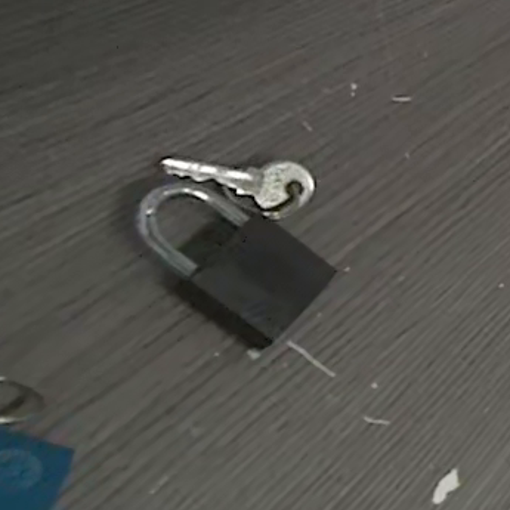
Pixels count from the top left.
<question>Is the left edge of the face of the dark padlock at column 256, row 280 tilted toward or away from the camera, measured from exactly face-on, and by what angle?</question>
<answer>29° toward the camera</answer>
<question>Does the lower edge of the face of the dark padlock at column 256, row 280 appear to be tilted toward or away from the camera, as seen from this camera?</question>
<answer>toward the camera</answer>
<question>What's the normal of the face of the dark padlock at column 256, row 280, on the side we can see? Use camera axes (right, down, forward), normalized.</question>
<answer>x=0.44, y=-0.40, z=-0.80</answer>
